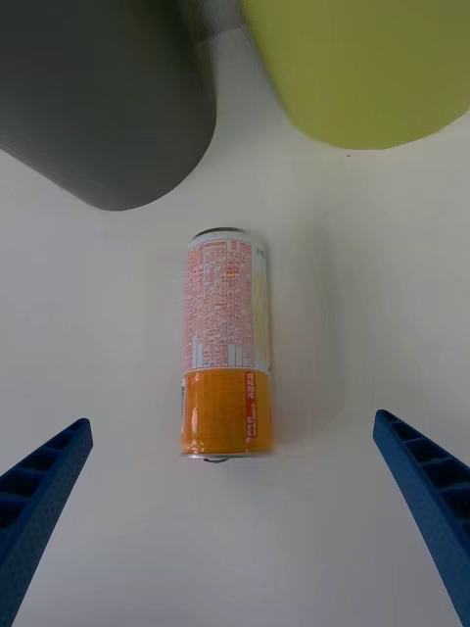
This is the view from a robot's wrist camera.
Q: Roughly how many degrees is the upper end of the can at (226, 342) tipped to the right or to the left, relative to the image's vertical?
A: 2° to the right.
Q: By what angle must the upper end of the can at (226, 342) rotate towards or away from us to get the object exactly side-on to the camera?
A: Turn it 15° towards us.
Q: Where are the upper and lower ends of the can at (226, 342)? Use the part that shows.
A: (229, 228) and (222, 461)
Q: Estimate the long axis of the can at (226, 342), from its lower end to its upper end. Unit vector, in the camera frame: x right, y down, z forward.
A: (0.02, -0.95, 0.31)
